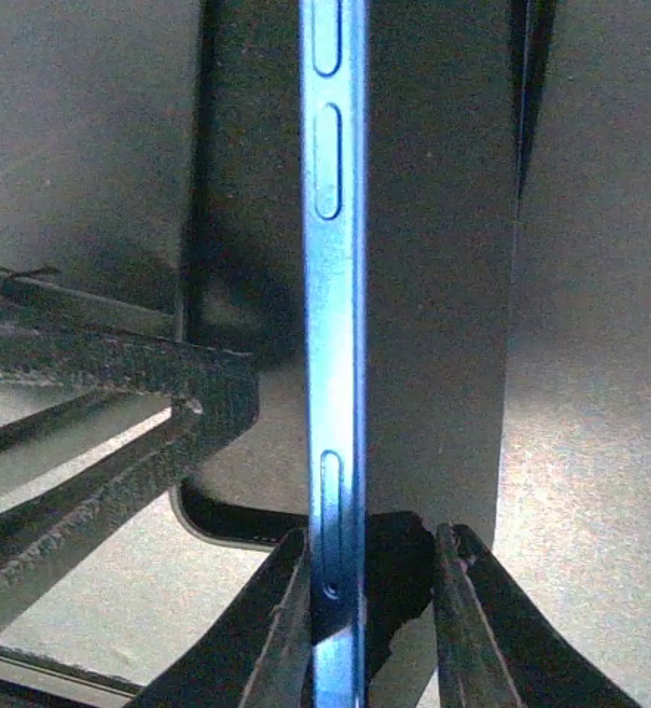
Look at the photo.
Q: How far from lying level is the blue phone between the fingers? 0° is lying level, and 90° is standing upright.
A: 4 degrees
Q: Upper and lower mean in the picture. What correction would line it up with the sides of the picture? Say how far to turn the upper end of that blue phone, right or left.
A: turn it right by 1 degree
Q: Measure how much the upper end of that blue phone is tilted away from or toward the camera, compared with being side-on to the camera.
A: toward the camera by 12 degrees
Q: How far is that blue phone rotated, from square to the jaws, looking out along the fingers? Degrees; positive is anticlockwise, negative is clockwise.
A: 0
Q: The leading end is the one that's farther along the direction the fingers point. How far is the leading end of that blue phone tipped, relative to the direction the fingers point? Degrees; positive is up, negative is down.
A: 73
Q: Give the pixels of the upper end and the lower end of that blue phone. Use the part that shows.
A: column 333, row 0 and column 341, row 706
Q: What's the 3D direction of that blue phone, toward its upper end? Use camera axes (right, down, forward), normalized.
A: x=-0.01, y=-0.99, z=-0.15
